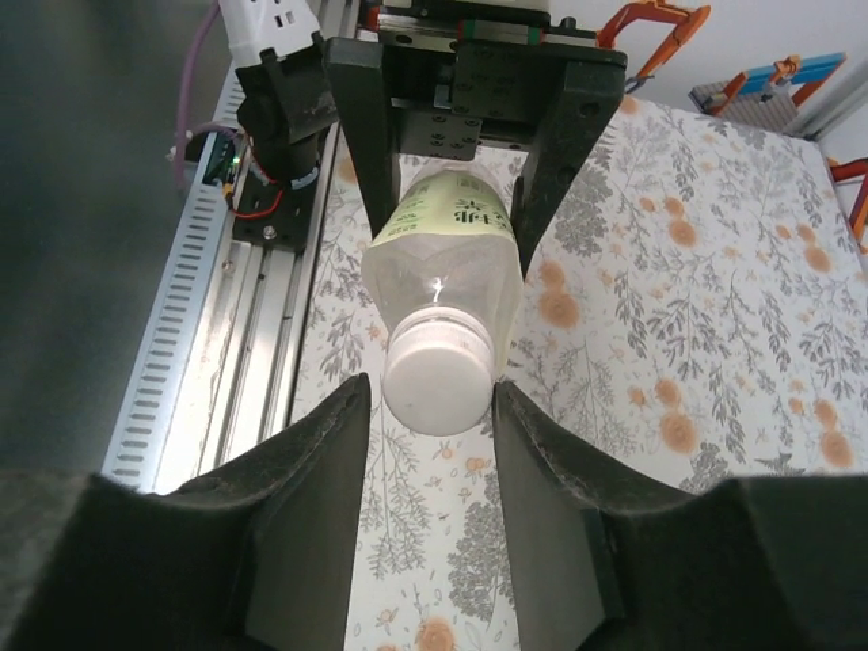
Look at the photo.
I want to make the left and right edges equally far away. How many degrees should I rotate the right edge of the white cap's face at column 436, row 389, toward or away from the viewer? Turn it 2 degrees away from the viewer
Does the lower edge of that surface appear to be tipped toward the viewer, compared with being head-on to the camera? No
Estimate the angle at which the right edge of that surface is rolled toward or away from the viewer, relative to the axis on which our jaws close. 1 degree toward the viewer
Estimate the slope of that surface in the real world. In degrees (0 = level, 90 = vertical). 53 degrees
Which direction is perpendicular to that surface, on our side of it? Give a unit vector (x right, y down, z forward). [-0.04, 0.43, -0.90]
